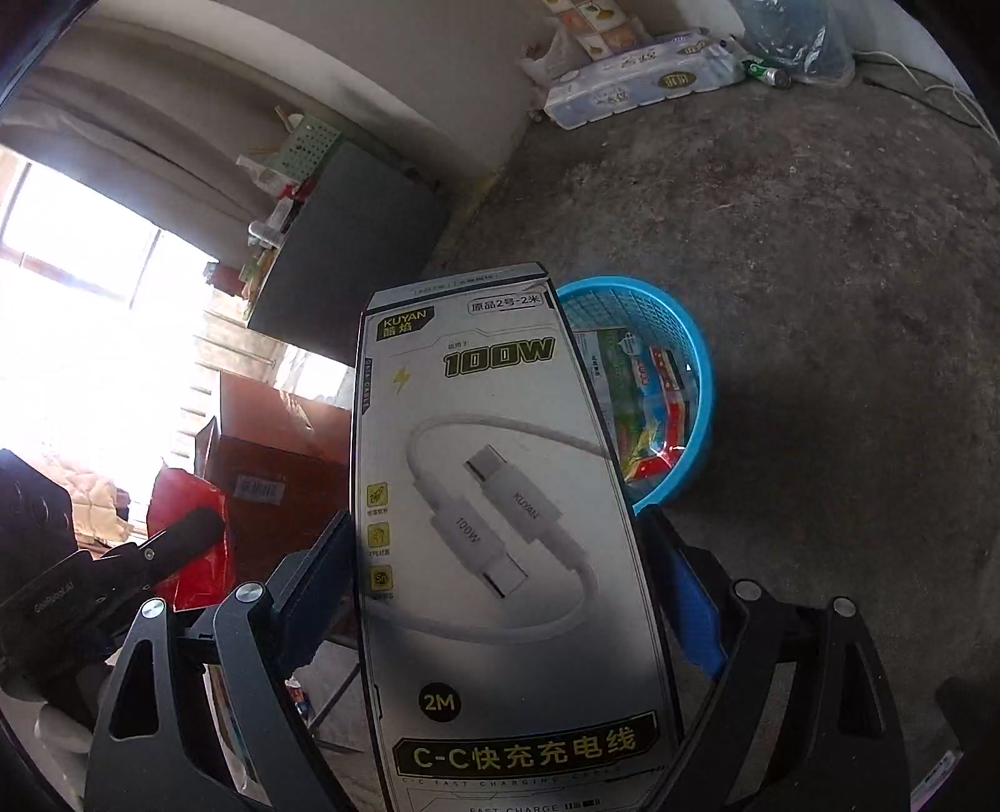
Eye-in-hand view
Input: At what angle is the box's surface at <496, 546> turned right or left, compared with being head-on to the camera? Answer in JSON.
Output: {"direction": "left", "degrees": 10}
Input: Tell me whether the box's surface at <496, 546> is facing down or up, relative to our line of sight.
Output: Up.
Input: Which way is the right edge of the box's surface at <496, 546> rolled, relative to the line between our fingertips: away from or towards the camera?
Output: Towards.
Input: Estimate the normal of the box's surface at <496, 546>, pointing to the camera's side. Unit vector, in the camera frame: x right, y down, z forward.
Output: [-0.16, -0.55, -0.82]
